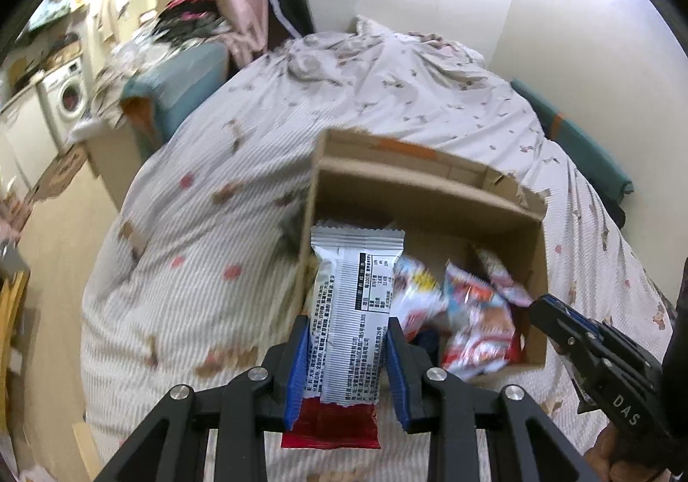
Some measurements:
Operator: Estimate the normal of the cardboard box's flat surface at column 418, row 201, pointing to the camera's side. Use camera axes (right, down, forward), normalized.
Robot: [-0.09, 0.92, -0.37]
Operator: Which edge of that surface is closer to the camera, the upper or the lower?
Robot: The upper edge.
